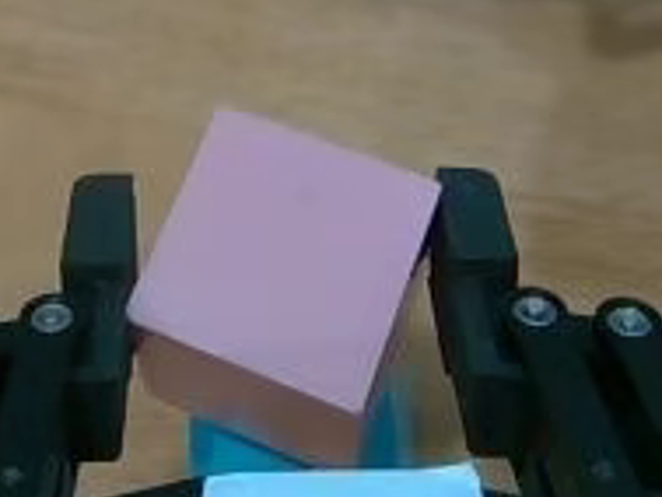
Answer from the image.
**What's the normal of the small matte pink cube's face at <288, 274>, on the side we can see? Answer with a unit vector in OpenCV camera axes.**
[0.06, -0.37, -0.93]

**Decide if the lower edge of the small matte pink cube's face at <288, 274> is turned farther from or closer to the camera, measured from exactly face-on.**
Closer

